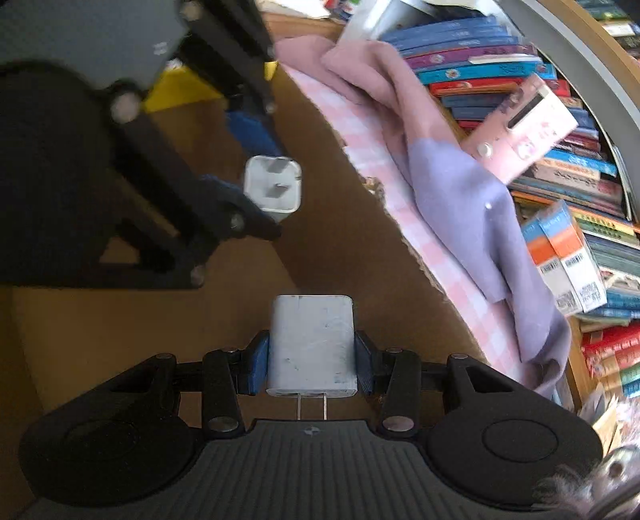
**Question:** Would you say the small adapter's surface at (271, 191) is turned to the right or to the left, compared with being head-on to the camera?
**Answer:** right

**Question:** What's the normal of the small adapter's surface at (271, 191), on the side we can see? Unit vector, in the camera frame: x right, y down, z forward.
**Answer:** [0.31, 0.00, -0.95]

